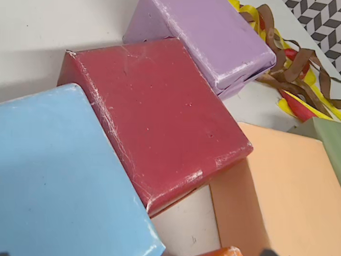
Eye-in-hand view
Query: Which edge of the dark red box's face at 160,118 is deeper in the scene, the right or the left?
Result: right
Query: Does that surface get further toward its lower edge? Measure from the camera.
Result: no
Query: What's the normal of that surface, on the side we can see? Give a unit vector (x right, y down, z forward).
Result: (0.53, -0.44, -0.72)
